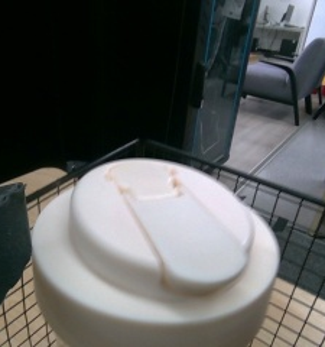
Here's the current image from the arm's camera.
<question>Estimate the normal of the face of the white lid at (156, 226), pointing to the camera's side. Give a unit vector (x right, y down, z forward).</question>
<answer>x=0.06, y=-0.88, z=-0.47</answer>
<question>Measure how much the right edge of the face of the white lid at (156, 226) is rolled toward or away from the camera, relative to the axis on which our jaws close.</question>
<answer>away from the camera by 3°</answer>
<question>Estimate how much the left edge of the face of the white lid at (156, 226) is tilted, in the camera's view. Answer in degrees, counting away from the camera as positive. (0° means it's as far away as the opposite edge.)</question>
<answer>-5</answer>
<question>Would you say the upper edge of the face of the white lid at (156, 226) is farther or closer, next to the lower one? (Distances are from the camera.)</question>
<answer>farther</answer>
